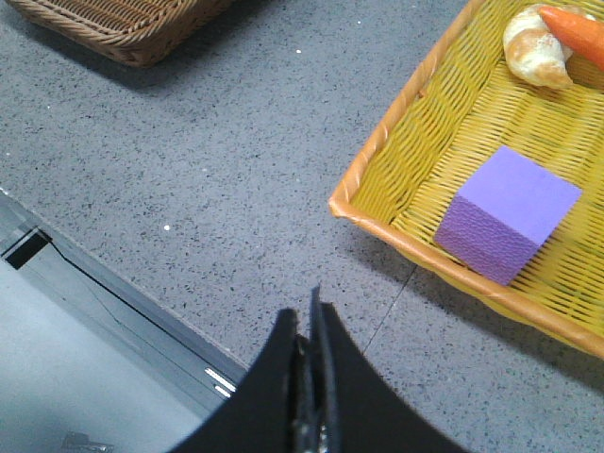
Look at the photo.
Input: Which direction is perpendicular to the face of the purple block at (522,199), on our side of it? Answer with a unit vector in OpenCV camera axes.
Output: x=0.03, y=-0.55, z=-0.84
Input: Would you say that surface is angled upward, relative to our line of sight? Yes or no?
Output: yes
